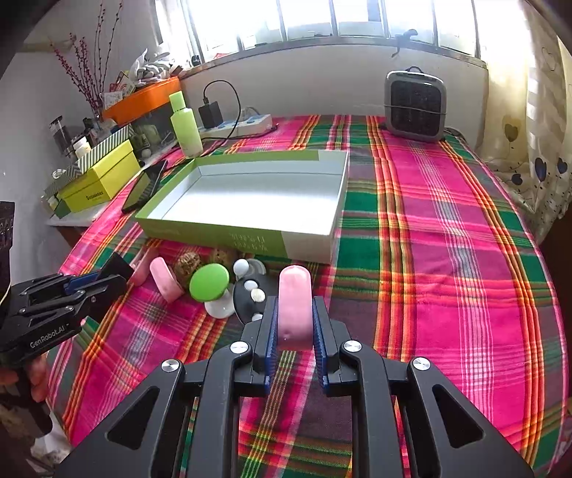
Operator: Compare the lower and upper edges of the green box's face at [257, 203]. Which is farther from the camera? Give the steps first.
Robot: Normal (right, down, forward): (-0.17, -0.68, -0.72)
Result: Upper.
